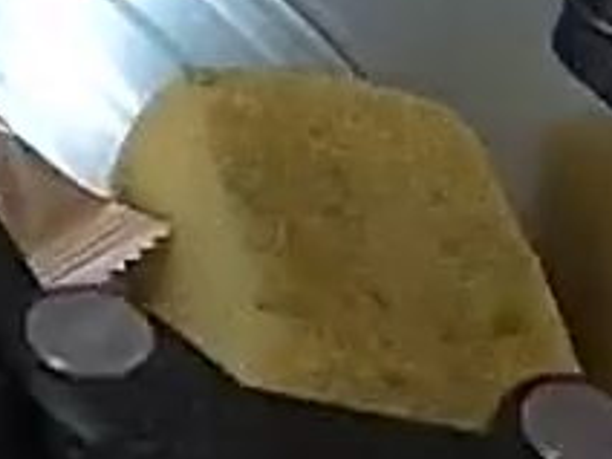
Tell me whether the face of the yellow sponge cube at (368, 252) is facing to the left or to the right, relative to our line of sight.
Right
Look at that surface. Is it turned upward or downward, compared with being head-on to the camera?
Up
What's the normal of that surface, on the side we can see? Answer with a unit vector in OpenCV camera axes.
(0.34, -0.65, -0.67)
